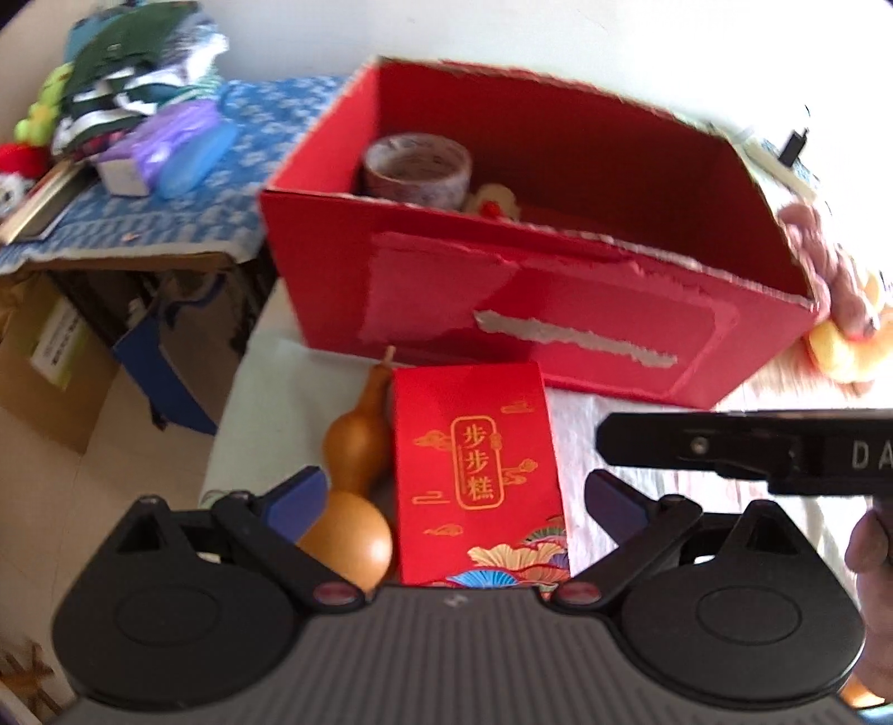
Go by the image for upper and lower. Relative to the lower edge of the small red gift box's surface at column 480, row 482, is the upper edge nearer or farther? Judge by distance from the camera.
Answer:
Farther.
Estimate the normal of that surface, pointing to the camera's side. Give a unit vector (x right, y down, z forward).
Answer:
(0.07, -0.48, -0.87)
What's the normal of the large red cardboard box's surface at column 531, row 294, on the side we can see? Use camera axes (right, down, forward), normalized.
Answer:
(-0.15, 0.85, -0.50)
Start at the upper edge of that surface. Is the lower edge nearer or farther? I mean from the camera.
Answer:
Farther.
